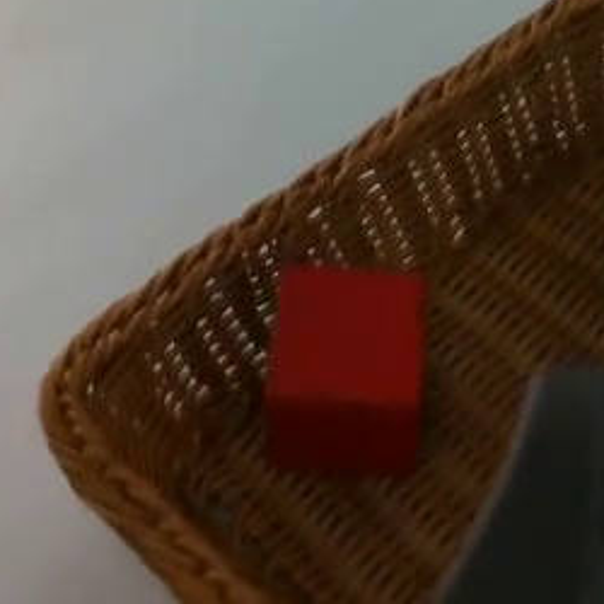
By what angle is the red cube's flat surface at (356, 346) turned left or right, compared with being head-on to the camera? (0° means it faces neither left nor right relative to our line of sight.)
3 degrees left
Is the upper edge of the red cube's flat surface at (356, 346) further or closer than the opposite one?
Further
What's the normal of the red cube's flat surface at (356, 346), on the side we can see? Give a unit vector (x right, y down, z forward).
[-0.07, -0.55, -0.83]
